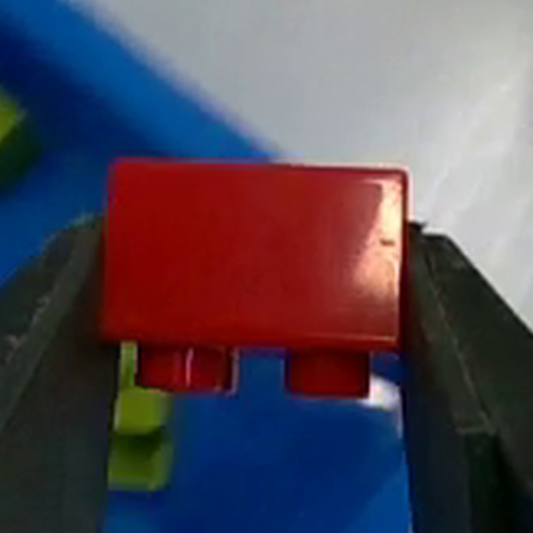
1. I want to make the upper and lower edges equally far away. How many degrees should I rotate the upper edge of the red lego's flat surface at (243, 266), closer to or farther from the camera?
turn it 7 degrees closer to the camera
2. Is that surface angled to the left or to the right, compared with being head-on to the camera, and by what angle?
1 degree right
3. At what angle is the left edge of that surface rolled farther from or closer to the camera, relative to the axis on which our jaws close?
4 degrees closer
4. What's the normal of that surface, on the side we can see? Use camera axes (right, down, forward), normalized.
[0.04, -0.13, -0.99]
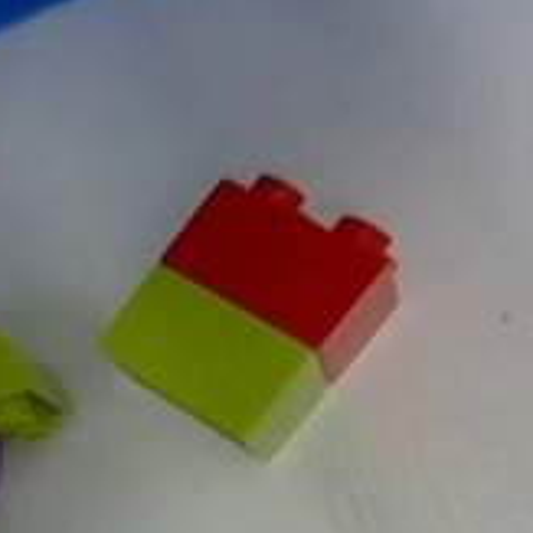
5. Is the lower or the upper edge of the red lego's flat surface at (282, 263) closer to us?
lower
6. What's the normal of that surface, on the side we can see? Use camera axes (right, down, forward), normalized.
[-0.07, -0.28, -0.96]
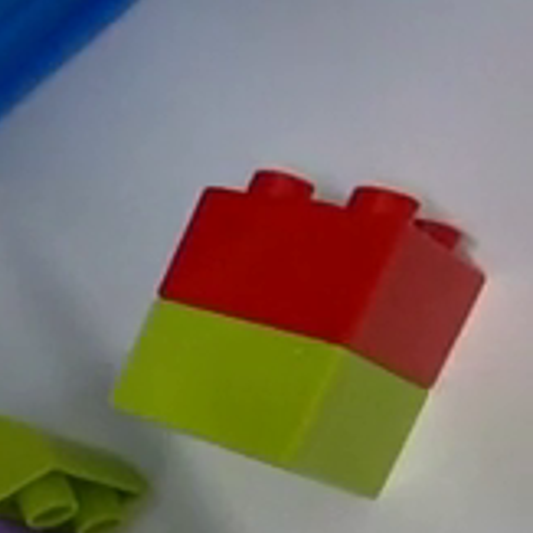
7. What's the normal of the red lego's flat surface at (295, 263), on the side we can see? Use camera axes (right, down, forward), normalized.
[-0.38, -0.31, -0.87]
